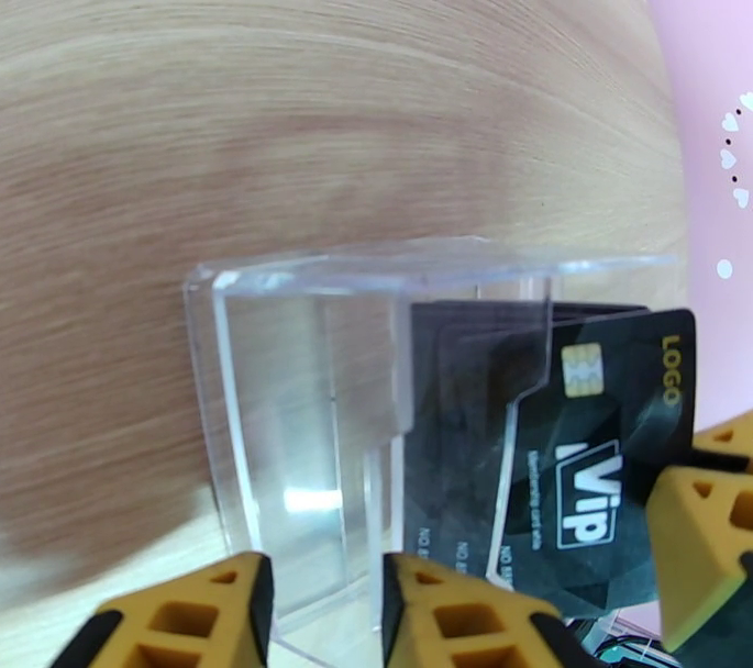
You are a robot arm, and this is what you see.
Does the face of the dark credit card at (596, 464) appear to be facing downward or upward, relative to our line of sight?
down

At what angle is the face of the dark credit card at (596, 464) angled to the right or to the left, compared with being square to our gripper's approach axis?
left by 25 deg

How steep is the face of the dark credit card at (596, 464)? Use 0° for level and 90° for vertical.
57 deg

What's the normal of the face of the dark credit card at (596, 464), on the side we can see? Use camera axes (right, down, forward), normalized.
x=-0.29, y=0.21, z=-0.94

